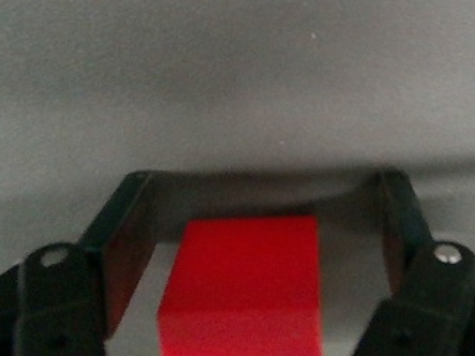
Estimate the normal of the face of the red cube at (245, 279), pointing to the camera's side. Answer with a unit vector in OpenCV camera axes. [-0.06, -0.88, -0.48]
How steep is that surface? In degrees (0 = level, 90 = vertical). 89°
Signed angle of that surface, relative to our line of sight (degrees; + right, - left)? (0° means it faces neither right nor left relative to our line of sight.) -6
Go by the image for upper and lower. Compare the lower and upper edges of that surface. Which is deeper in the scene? The upper edge
